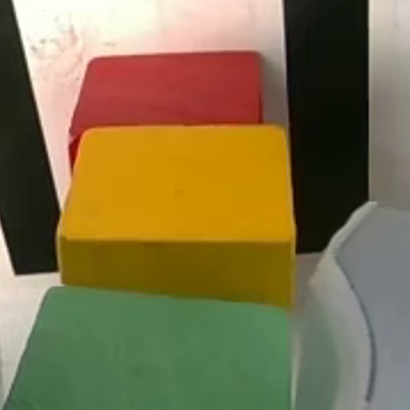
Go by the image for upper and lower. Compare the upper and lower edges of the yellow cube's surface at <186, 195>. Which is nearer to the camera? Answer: Lower
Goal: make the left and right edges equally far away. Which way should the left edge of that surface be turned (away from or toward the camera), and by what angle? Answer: Turn it 1° toward the camera
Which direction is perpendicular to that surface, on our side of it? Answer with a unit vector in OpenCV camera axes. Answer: (0.01, -0.81, -0.58)
